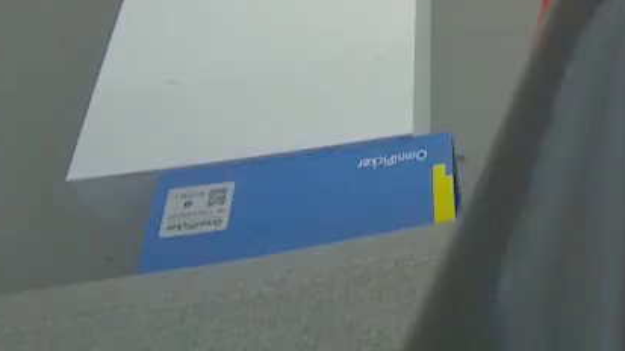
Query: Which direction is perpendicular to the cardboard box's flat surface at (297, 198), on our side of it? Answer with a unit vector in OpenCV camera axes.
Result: (-0.25, -0.44, -0.86)
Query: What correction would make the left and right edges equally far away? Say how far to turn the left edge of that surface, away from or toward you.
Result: turn it 17 deg toward me
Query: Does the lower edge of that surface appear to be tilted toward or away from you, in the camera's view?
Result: toward
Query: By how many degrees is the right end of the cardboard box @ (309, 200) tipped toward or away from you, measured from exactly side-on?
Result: 14 deg toward
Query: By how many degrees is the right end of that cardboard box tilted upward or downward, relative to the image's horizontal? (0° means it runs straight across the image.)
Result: 11 deg up
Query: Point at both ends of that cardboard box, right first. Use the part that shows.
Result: (455, 171) and (141, 230)
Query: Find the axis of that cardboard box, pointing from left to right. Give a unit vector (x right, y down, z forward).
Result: (0.97, -0.10, -0.23)
